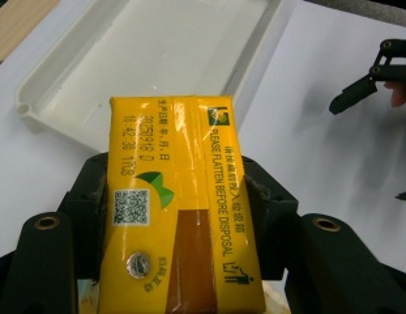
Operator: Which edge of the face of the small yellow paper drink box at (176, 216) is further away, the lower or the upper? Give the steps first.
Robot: Normal (right, down, forward): x=0.19, y=-0.42, z=-0.89
Result: Upper.
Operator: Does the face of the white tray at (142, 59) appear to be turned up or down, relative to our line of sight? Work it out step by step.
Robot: Normal (right, down, forward): x=0.14, y=-0.38, z=-0.91
Result: Up.
